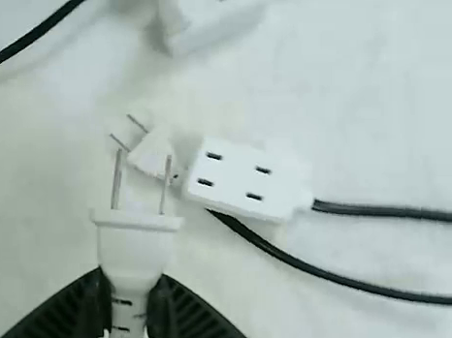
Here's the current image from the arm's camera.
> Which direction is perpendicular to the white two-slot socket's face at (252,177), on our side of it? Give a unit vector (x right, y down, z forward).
(0.08, -0.23, -0.97)
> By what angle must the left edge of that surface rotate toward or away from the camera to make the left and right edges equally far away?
Turn it away from the camera by 8°.
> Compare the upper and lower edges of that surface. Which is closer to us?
The lower edge.
